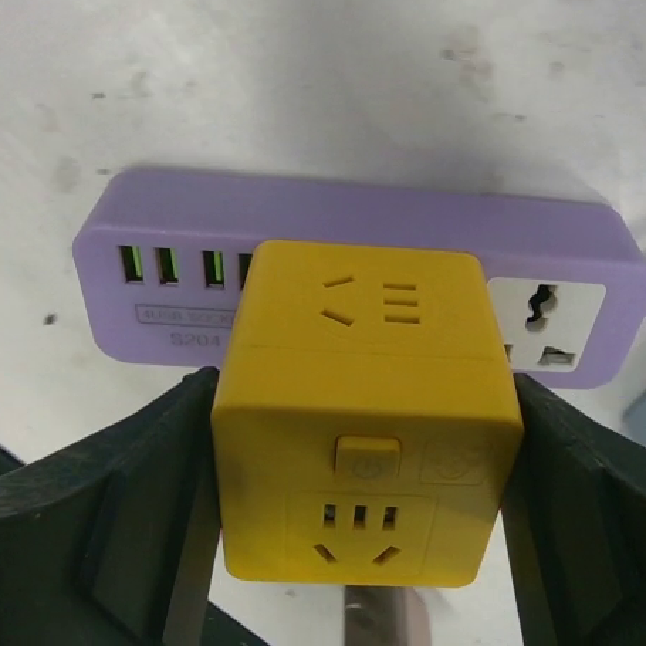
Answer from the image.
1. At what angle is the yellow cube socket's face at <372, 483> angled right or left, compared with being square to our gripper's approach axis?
2 degrees right
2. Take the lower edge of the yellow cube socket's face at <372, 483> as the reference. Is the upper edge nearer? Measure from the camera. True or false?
true
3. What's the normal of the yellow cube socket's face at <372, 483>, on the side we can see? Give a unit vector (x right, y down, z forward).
(-0.04, 0.54, -0.84)
